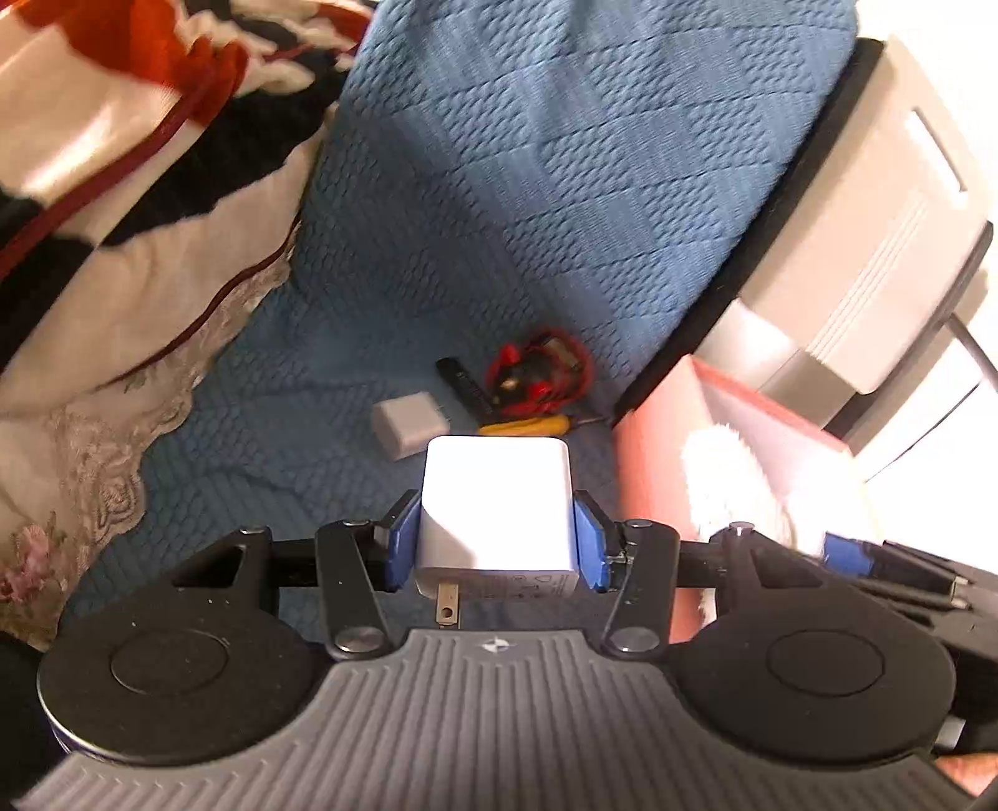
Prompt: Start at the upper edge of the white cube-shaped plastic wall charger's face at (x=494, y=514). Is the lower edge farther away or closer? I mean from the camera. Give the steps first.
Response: Normal (right, down, forward): [0.00, -0.66, -0.75]
Result: closer

